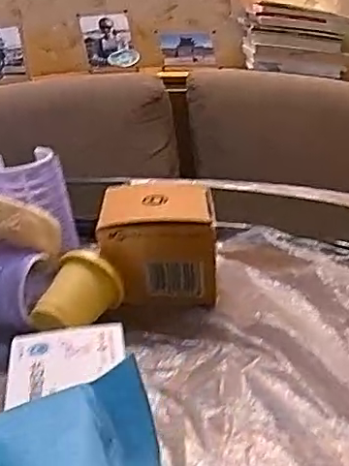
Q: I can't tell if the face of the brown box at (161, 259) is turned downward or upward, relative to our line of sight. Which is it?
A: downward
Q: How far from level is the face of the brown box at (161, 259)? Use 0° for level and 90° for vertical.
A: 82 degrees
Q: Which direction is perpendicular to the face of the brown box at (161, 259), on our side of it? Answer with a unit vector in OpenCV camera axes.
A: [0.01, 0.31, -0.95]
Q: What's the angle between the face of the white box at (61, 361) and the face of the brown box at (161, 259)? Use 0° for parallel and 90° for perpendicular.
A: 83 degrees
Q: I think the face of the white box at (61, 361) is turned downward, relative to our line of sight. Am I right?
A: no
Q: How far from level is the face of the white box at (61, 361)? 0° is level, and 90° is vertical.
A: 1 degree
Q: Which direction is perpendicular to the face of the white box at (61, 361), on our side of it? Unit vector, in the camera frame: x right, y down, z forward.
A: [-0.07, -0.90, -0.43]
